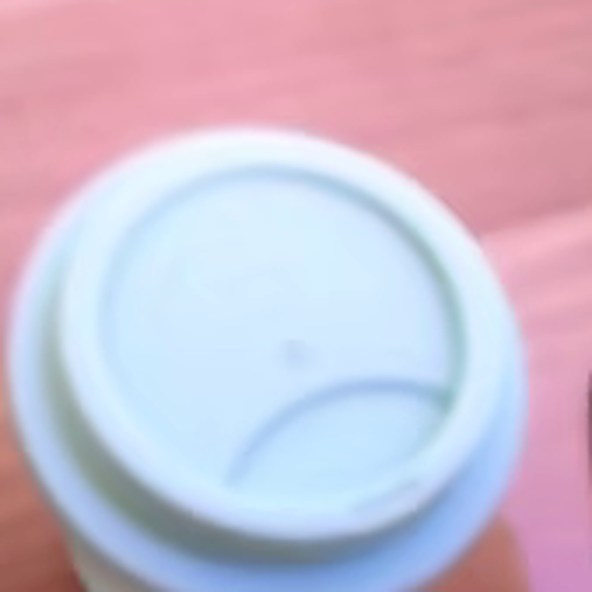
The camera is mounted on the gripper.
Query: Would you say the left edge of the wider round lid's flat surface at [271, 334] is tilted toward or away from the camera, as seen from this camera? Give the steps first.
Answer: Normal (right, down, forward): (0.16, -0.41, -0.90)
Result: Toward the camera.
